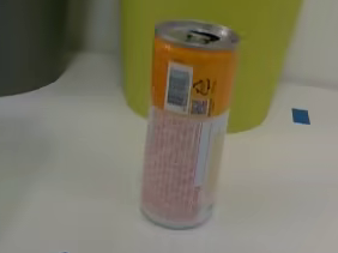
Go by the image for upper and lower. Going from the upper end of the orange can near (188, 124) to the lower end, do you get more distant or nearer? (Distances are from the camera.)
More distant.
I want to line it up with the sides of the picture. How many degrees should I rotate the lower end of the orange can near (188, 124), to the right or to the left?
Turn it 7° right.
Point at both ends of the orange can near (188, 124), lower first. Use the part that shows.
(175, 228) and (201, 21)
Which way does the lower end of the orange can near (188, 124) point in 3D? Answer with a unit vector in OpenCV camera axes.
x=-0.09, y=0.87, z=0.48
